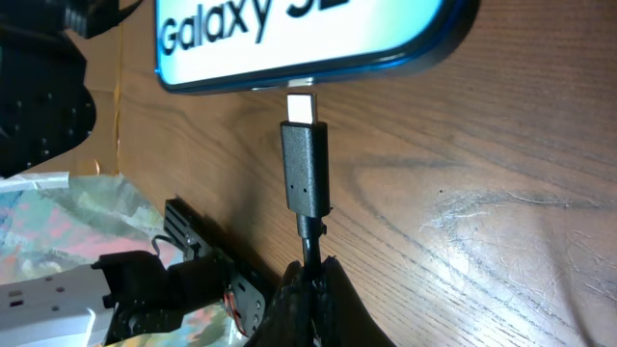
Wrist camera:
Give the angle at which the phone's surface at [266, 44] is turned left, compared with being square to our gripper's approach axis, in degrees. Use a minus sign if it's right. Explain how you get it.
Normal (right, down, forward): (-0.64, 0.11, -0.76)
Fingers: (0.00, -0.42, 0.91)
Result: 41
